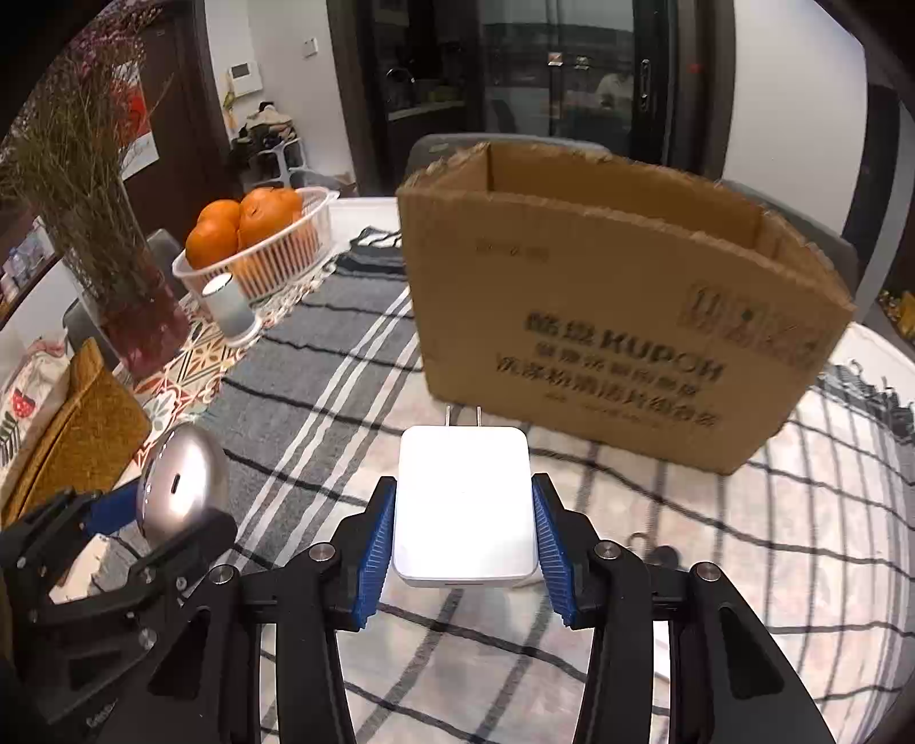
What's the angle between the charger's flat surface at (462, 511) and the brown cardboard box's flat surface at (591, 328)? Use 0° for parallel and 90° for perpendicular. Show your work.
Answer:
Normal (right, down, forward): [0.00, -0.61, -0.79]
Other normal: [-0.39, 0.70, -0.60]
Result: 87°
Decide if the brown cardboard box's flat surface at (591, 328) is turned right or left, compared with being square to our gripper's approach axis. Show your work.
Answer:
Normal (right, down, forward): [-0.39, 0.70, -0.60]
Fingers: [0.01, -0.20, 0.98]
Result: left
